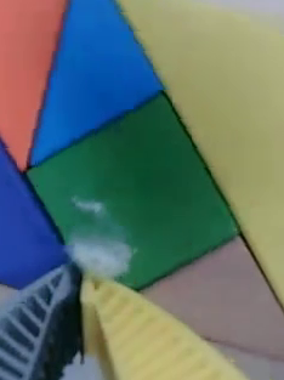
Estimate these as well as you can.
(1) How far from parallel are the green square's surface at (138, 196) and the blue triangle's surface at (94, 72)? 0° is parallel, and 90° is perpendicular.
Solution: 2°
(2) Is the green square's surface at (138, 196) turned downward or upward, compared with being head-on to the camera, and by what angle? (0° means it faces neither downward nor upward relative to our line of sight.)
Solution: downward by 5°
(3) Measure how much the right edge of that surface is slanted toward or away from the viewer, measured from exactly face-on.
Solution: toward the viewer by 1°
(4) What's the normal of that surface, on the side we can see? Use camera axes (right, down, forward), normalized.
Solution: (-0.01, 0.07, -1.00)
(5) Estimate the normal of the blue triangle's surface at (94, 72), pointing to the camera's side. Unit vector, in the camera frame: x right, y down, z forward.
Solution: (-0.03, 0.05, -1.00)
